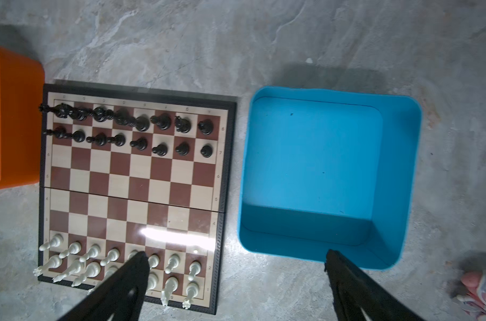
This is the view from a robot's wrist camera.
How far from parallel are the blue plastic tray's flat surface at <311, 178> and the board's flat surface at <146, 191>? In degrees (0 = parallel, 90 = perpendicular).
0°.

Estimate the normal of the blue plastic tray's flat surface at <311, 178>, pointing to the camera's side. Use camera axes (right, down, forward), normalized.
[-0.04, 0.06, -1.00]

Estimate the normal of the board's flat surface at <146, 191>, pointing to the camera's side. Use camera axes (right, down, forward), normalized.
[-0.04, 0.06, -1.00]

